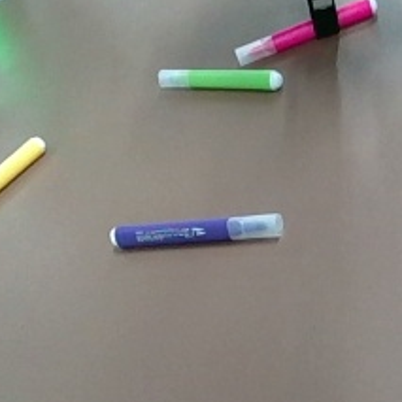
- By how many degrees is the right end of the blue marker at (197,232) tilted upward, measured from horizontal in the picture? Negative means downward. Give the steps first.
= Ends: right (282,225); left (110,238)
Result: 4
